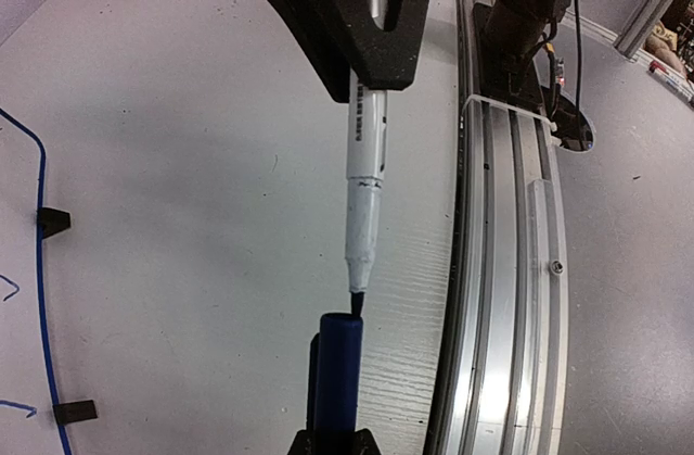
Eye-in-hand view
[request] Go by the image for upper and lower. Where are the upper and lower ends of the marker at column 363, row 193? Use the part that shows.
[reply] column 369, row 71 and column 356, row 315
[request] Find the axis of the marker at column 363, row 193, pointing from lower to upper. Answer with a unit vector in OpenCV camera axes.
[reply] x=0.05, y=-1.00, z=-0.03
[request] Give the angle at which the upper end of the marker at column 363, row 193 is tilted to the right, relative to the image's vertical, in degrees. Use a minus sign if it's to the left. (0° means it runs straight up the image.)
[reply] 3
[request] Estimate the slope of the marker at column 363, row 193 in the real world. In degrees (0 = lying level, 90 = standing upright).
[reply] 29°.
